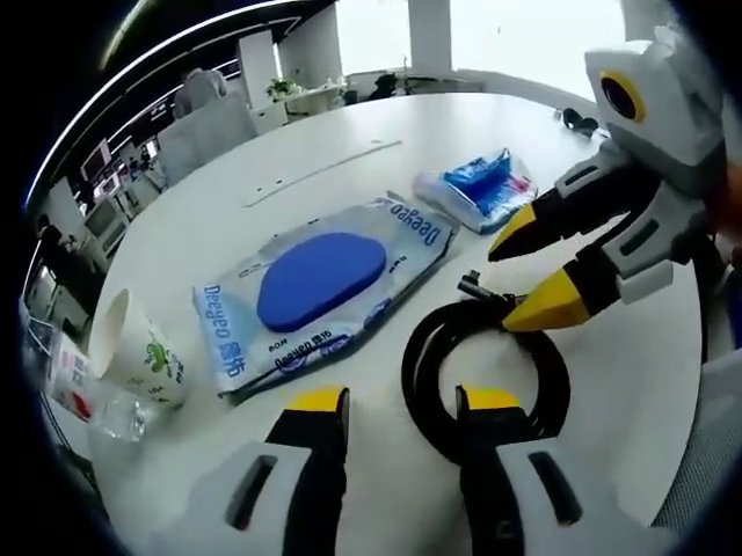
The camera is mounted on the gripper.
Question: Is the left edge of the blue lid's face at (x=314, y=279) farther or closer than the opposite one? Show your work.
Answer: Normal (right, down, forward): [-0.10, -0.63, -0.77]
Result: farther

